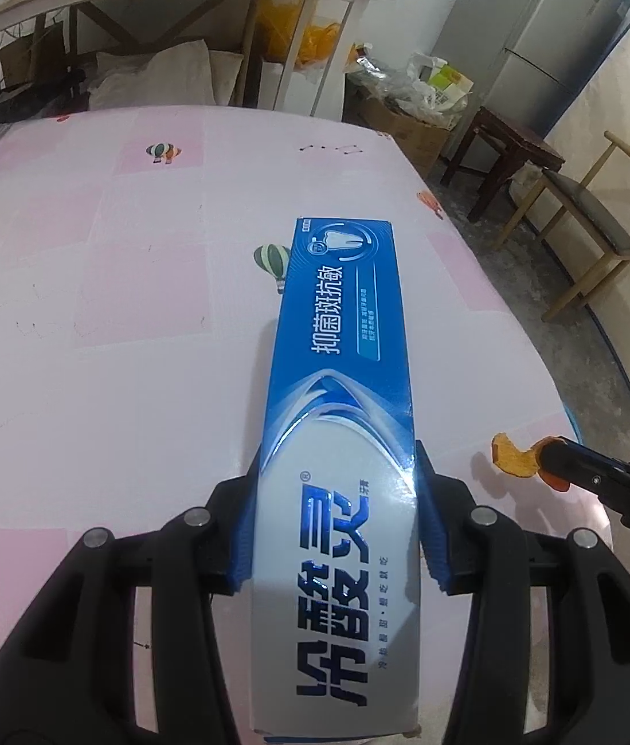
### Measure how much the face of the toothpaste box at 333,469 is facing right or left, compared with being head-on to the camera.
Right by 2°.

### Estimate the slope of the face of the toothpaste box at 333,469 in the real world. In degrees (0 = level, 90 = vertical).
13°.

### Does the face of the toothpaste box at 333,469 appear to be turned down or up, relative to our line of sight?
Up.

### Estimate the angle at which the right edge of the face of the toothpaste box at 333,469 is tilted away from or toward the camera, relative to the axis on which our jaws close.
Away from the camera by 3°.

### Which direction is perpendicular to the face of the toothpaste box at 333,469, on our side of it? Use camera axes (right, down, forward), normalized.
(0.00, -0.50, -0.86)

